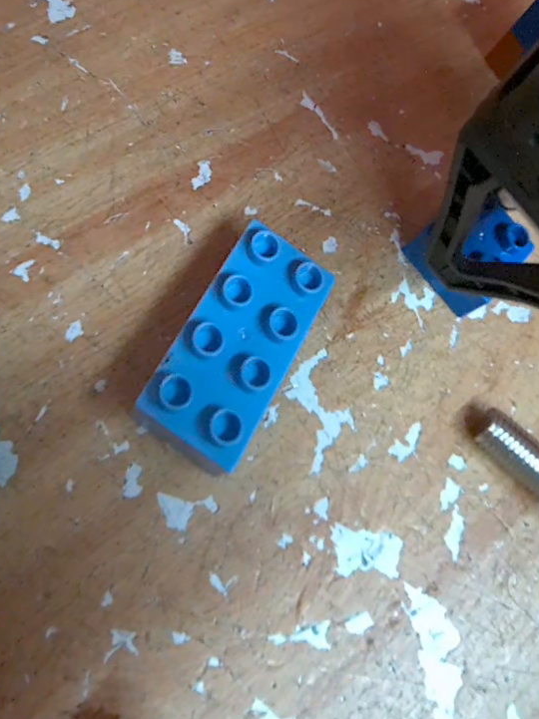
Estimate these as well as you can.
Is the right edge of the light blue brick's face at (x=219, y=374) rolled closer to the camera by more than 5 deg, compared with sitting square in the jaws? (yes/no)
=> No
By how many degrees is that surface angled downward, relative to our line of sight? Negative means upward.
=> -13
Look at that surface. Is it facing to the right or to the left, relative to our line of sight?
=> Right
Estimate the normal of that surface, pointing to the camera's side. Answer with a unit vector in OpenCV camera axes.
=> [0.26, -0.24, -0.93]
